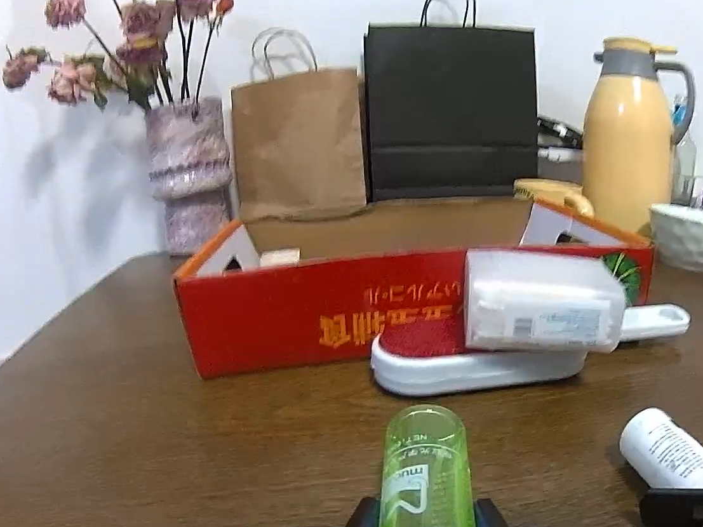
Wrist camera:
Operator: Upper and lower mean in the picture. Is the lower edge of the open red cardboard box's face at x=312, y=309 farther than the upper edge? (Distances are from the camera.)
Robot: yes
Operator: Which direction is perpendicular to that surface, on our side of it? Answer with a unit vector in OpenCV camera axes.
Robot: x=0.05, y=0.32, z=-0.95
